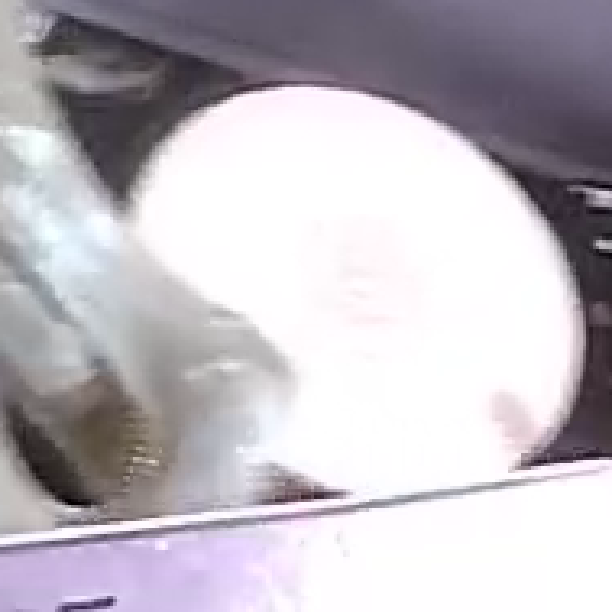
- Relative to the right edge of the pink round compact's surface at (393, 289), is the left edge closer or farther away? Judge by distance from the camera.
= Closer.
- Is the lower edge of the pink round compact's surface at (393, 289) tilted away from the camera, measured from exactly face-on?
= No.
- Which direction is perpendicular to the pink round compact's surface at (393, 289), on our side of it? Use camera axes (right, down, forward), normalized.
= (0.35, -0.50, -0.79)
